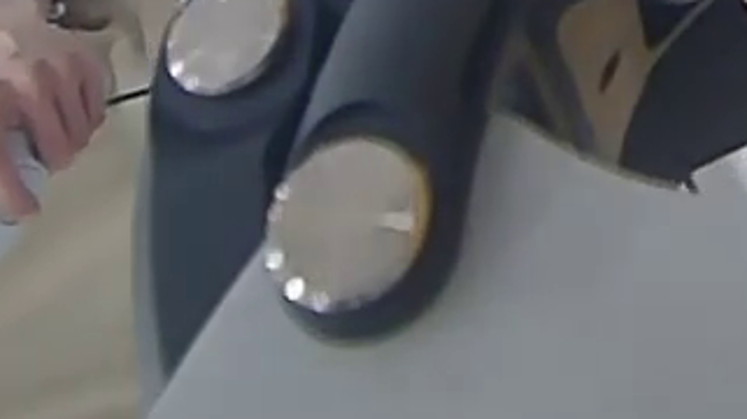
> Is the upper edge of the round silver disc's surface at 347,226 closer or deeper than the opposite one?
Deeper.
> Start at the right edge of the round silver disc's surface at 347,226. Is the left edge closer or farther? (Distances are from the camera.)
Farther.
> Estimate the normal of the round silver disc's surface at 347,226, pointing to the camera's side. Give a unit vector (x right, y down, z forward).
(-0.26, -0.38, -0.89)
